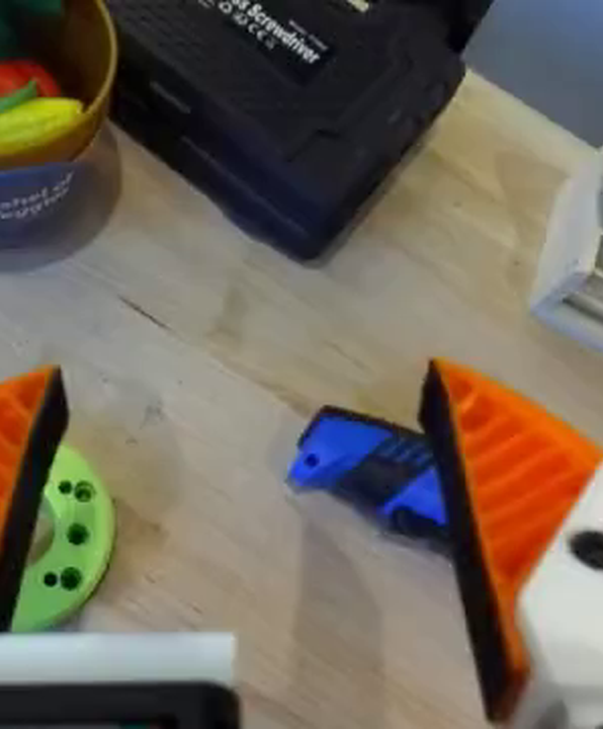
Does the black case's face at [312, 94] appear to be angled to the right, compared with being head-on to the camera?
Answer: yes
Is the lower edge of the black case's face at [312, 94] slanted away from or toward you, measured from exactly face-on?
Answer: toward
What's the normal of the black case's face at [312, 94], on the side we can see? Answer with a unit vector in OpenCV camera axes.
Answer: x=0.32, y=-0.39, z=-0.86
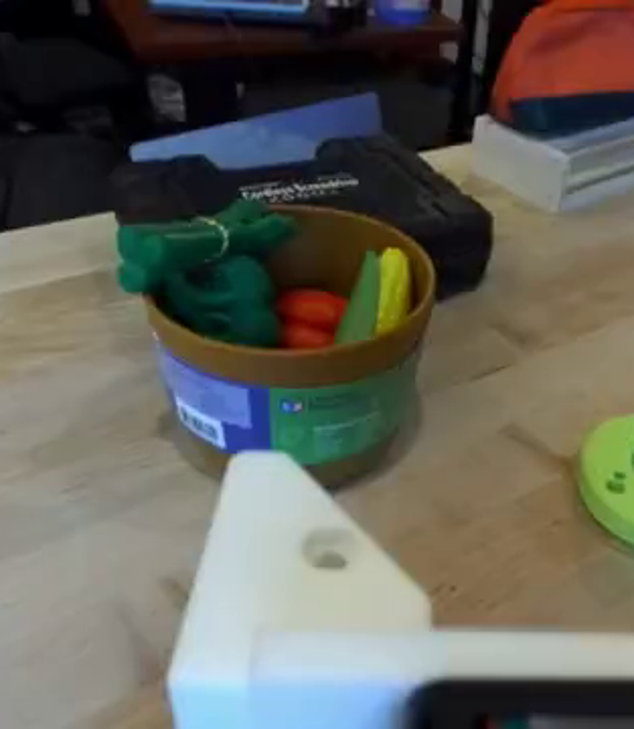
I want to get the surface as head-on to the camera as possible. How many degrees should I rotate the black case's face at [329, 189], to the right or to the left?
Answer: turn it 2° left
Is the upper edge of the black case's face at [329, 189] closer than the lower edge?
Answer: no
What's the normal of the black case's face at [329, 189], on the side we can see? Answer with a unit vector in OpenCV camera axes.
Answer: x=-0.01, y=-0.80, z=-0.60
